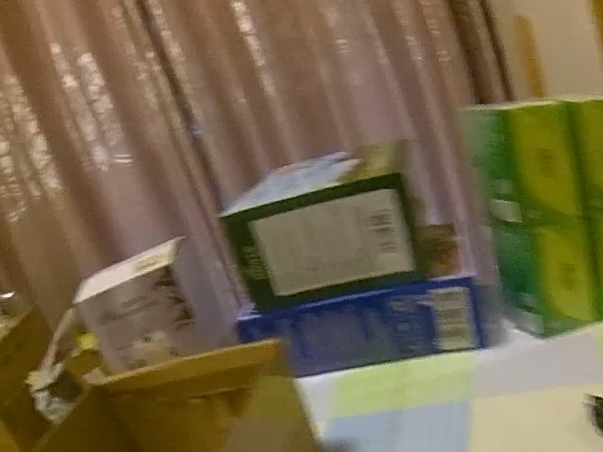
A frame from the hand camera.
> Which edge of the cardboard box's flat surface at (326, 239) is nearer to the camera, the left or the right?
The right edge.
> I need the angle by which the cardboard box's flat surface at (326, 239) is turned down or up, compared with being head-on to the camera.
Down by 18°.
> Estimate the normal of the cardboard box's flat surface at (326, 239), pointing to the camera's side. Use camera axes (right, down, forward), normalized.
(-0.19, 0.29, -0.94)
